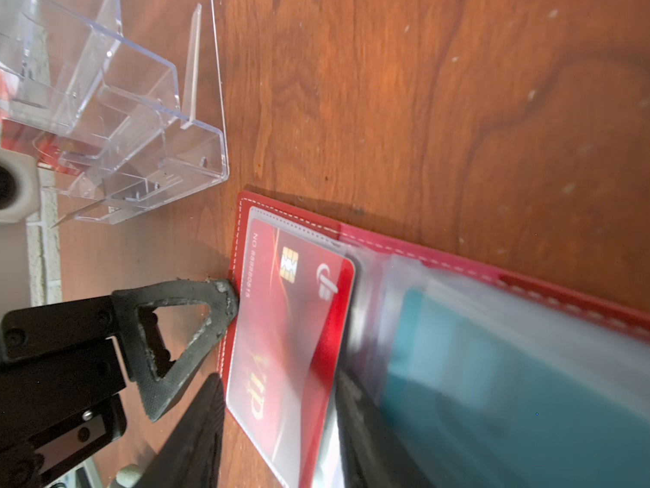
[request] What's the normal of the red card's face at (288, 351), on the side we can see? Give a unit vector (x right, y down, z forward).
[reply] [-0.62, 0.10, -0.78]
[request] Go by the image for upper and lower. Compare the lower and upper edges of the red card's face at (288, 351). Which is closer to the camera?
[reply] The upper edge.
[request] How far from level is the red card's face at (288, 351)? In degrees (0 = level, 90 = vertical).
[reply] 2 degrees.
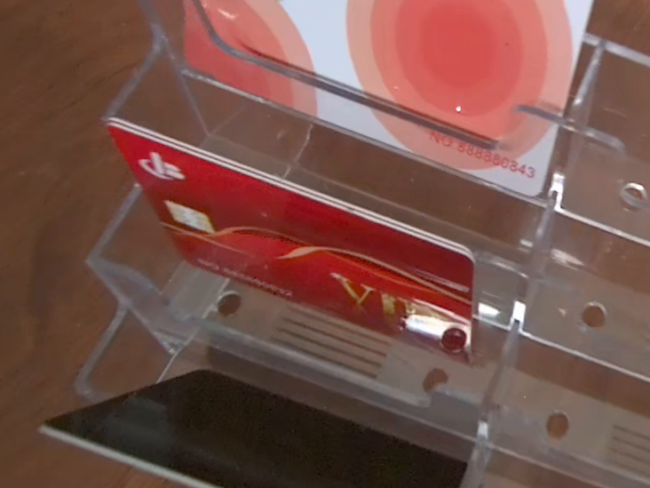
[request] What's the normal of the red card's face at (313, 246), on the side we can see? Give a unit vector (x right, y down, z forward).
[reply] [-0.48, 0.77, -0.43]
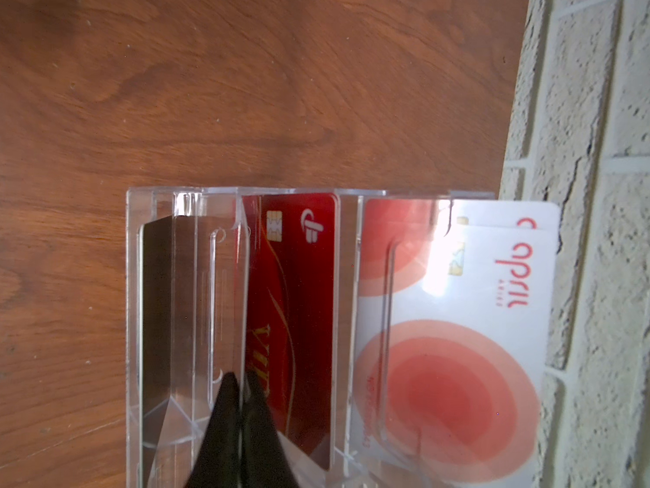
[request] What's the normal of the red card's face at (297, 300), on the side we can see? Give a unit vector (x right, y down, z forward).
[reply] [-0.53, -0.01, -0.85]
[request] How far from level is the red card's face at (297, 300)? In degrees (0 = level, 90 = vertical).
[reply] 77 degrees.
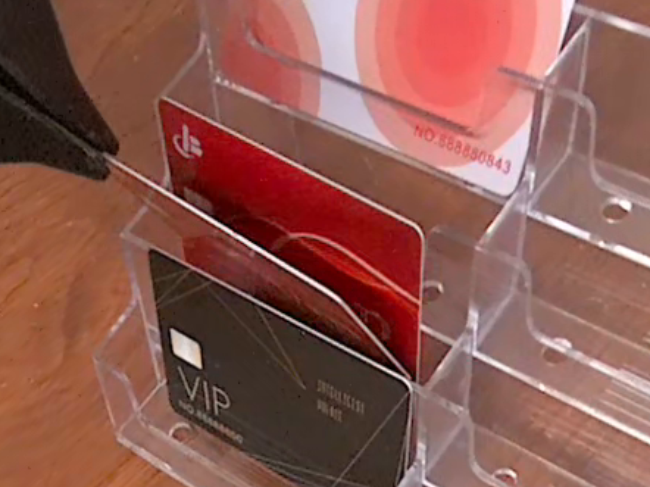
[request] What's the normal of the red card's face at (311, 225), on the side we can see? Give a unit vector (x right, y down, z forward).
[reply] [-0.60, 0.37, -0.71]
